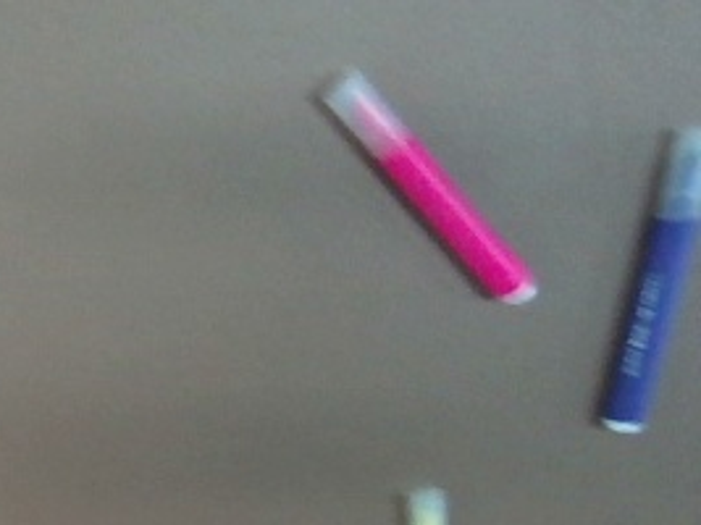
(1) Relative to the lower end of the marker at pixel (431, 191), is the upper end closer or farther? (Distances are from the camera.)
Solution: Closer
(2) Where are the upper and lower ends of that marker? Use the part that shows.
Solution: (336, 81) and (526, 302)
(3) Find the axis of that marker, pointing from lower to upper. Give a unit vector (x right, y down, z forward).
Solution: (-0.62, -0.68, -0.40)
